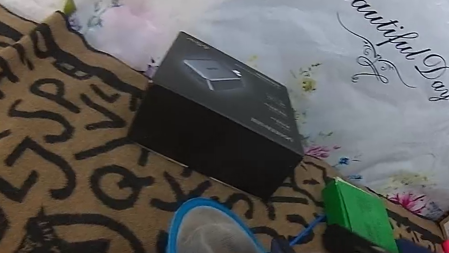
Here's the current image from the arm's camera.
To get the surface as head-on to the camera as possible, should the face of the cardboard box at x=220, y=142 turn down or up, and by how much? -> turn it 34 deg up
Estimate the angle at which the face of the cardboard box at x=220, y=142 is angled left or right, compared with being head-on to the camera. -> 3 deg left
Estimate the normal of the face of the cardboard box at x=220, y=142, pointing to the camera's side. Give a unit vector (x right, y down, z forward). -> (-0.04, 0.52, -0.86)
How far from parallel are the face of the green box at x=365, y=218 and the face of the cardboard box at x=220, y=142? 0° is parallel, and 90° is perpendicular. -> 81 deg
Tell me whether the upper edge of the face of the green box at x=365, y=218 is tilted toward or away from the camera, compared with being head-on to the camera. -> away from the camera
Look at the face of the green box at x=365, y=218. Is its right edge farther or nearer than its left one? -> farther
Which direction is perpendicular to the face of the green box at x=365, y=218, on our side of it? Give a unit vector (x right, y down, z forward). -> (0.50, -0.64, -0.58)
